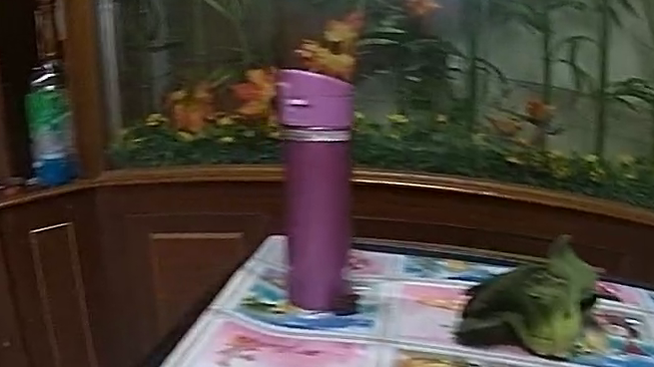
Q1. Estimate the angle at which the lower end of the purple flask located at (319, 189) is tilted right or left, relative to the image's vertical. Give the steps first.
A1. Ends: lower (319, 310); upper (317, 69)
Result: 0 degrees

